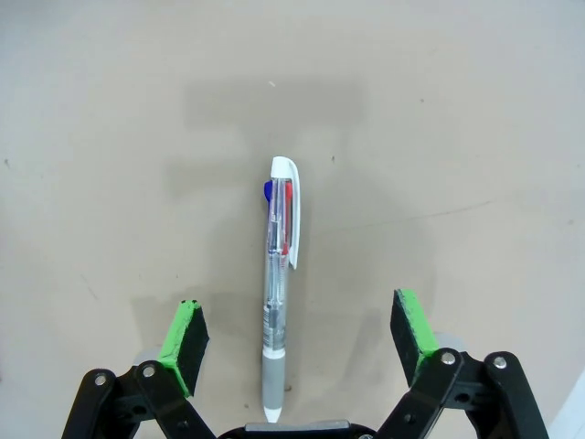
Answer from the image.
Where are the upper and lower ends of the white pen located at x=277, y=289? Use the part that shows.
x=286, y=157 and x=270, y=422
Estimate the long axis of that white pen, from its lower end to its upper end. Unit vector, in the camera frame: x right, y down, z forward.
[0.07, -0.98, -0.20]
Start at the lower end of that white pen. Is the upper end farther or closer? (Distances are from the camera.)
closer
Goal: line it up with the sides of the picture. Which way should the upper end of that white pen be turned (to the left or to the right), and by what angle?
turn it 3 degrees to the left
